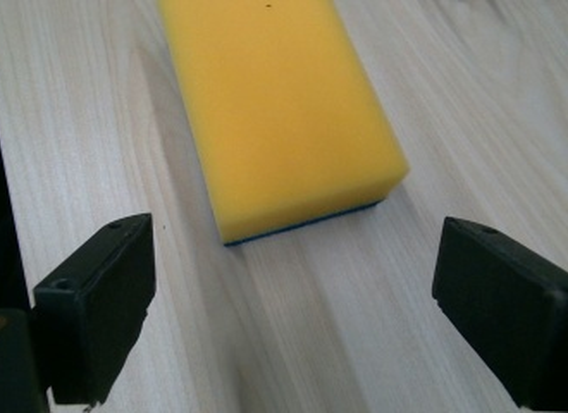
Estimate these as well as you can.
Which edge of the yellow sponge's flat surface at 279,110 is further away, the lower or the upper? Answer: Upper.
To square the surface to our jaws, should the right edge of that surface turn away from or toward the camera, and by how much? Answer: Turn it toward the camera by 1 degree.
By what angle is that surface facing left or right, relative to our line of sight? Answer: Right by 6 degrees.
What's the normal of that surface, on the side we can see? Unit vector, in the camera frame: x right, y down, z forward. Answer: x=0.10, y=-0.30, z=-0.95
